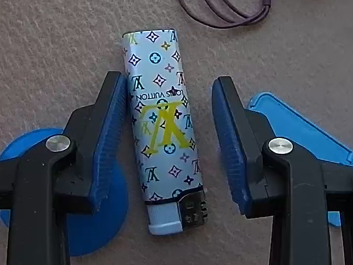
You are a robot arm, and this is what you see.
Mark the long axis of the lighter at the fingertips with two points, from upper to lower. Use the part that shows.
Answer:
(x=147, y=30) and (x=179, y=232)
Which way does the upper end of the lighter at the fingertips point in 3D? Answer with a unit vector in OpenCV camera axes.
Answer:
[-0.15, -0.99, 0.00]
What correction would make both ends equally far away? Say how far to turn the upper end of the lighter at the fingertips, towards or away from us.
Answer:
turn it towards us by 1 degree
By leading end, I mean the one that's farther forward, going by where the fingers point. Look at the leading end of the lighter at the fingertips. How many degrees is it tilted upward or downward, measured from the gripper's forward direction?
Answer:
up by 50 degrees
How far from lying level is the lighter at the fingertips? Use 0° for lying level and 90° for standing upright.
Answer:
1 degree
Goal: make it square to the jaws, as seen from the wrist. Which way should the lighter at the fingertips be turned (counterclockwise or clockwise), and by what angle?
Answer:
turn it CW by 11 degrees
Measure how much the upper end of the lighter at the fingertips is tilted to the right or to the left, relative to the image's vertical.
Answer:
left by 9 degrees
